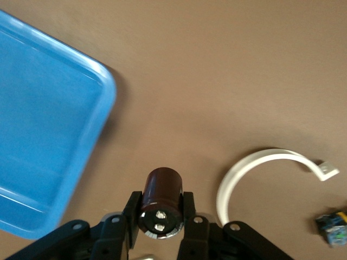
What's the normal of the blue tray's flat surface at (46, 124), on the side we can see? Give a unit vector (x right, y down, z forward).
x=0.02, y=0.21, z=-0.98
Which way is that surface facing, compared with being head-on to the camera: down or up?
Down.
